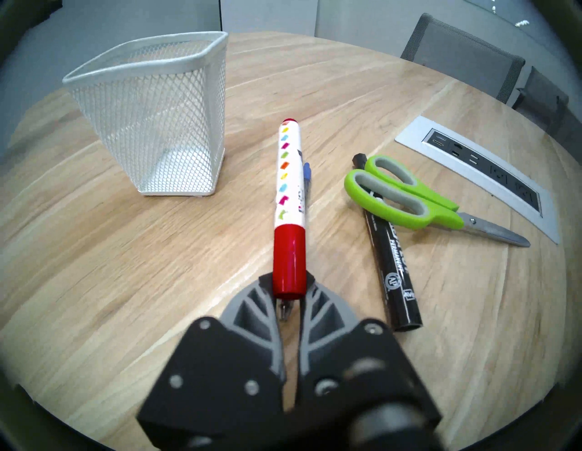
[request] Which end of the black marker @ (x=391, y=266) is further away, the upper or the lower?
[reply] Upper
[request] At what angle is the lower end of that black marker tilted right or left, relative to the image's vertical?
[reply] Right by 15°
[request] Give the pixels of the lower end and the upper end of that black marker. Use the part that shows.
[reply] (x=408, y=330) and (x=373, y=207)
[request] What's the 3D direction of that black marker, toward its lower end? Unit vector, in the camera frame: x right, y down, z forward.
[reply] (-0.01, 0.79, -0.62)
